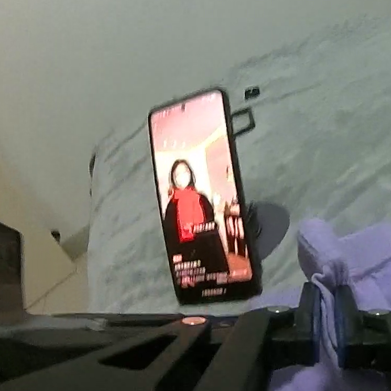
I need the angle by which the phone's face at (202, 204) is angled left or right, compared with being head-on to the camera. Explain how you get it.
Normal (right, down, forward): x=-0.51, y=-0.01, z=-0.86
Result: 30° left
